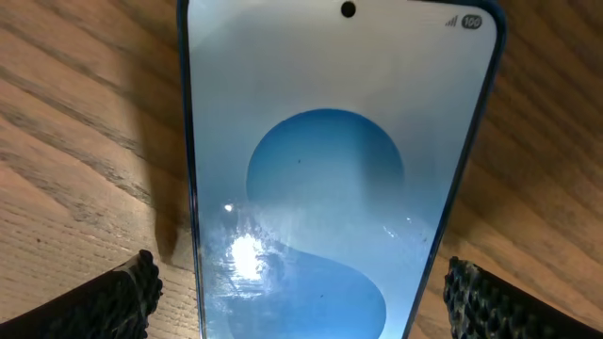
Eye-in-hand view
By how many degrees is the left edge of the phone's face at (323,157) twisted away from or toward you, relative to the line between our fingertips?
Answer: 0°
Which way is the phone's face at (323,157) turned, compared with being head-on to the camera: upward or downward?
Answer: downward
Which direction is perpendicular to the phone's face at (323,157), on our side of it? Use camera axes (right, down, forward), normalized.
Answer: x=-0.01, y=0.41, z=-0.91
